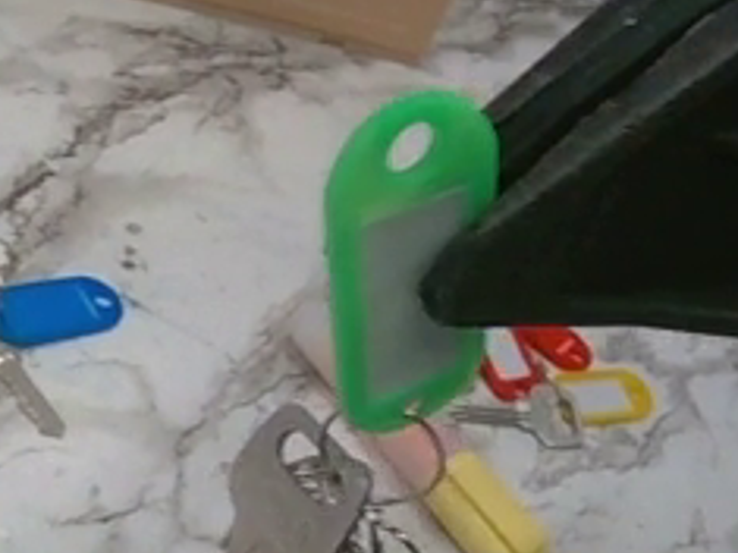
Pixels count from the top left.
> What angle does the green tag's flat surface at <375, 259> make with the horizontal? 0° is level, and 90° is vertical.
75 degrees.
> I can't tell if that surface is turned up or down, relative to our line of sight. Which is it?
Down.
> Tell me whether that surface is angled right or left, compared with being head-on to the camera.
Right.
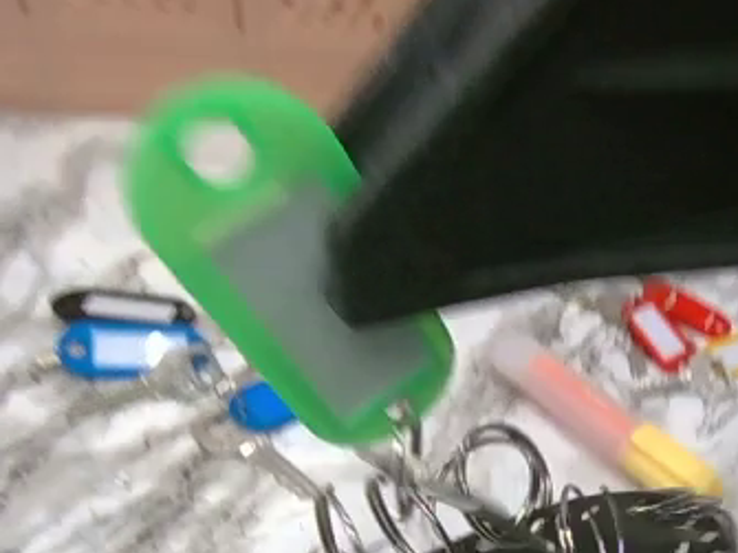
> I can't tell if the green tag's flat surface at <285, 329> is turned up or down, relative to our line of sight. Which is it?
Down.
